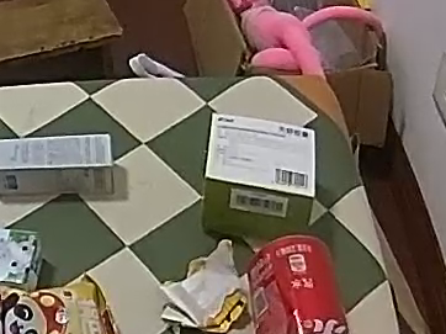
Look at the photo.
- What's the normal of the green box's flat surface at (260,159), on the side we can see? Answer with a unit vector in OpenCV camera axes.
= x=0.07, y=-0.67, z=-0.74
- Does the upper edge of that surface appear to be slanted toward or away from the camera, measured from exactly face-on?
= away from the camera
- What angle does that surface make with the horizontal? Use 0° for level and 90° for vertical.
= 1°
